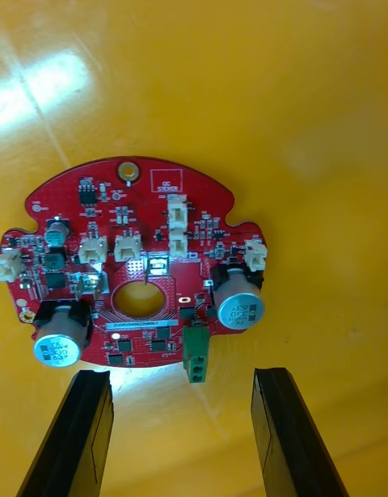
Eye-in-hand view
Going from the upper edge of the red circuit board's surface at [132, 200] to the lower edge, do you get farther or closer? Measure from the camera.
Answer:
Farther.
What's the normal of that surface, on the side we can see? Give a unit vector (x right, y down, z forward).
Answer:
(0.11, 0.52, -0.85)
